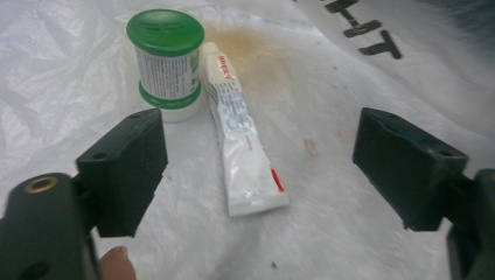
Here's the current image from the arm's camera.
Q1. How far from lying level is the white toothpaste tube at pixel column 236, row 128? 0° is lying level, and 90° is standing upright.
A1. 5 degrees

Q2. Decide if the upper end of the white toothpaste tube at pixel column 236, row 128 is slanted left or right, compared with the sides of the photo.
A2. left

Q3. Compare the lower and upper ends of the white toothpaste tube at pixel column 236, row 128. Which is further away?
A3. upper

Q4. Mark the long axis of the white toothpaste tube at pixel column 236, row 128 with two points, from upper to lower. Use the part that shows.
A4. column 209, row 42 and column 261, row 212

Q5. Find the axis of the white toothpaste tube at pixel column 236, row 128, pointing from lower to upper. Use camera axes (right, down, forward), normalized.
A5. [-0.27, -0.86, 0.44]

